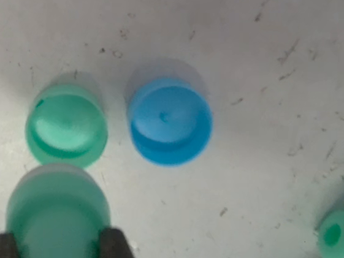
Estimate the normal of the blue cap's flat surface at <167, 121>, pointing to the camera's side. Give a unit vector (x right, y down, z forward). [0.14, 0.48, -0.87]
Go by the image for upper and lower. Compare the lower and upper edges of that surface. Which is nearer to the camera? The upper edge
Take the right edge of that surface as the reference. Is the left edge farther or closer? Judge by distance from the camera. Closer
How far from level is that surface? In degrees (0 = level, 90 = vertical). 6°
